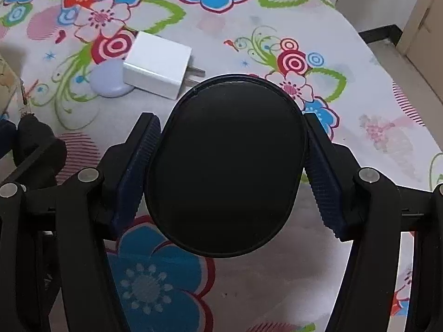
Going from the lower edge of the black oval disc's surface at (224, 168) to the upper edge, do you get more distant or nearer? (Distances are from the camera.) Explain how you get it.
Normal (right, down, forward): (-0.07, -0.23, -0.97)
Result: more distant

